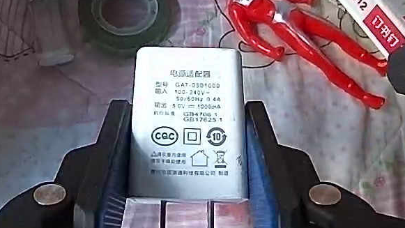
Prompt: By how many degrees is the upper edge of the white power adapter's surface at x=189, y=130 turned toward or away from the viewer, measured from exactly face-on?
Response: Away by 11 deg.

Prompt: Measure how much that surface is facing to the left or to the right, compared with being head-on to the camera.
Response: Right by 1 deg.

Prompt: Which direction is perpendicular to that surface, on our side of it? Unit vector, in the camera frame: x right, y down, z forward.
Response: x=0.04, y=-0.24, z=-0.97

